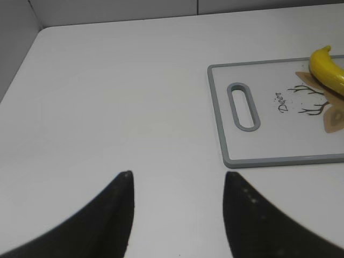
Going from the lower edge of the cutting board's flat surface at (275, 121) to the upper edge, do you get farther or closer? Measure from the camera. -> farther
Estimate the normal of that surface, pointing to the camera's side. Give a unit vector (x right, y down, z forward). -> x=-0.07, y=-0.62, z=-0.79
